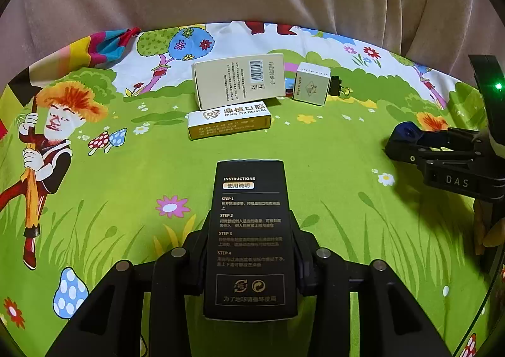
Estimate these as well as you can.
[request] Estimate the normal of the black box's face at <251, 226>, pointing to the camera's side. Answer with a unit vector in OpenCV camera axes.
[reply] (0.00, -0.52, -0.86)
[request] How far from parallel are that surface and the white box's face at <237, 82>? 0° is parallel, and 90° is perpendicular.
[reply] 65°
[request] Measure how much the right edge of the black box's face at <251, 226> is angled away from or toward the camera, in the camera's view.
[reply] 0°
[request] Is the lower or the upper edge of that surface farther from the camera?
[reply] The upper edge
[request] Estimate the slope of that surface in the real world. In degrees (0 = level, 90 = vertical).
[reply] 5°
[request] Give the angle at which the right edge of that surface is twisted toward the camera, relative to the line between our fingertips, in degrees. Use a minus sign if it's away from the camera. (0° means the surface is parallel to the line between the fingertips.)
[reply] 2
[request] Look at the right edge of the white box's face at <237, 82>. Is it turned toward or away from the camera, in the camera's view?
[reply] Away from the camera
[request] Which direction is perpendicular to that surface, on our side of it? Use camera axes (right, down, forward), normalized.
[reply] (0.35, 0.49, -0.80)
